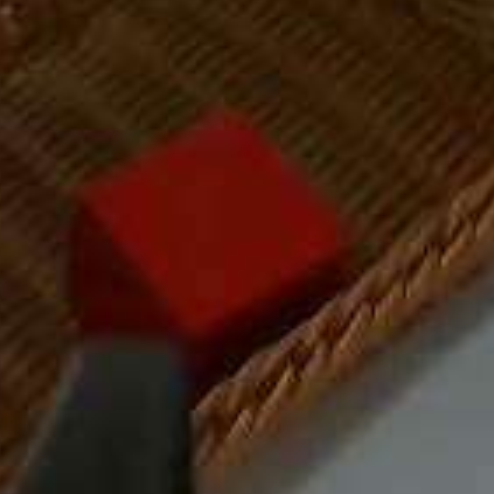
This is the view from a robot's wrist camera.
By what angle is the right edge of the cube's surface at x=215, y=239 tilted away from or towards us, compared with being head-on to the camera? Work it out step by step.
Normal (right, down, forward): [0.09, -0.61, -0.79]
Result: away by 6 degrees
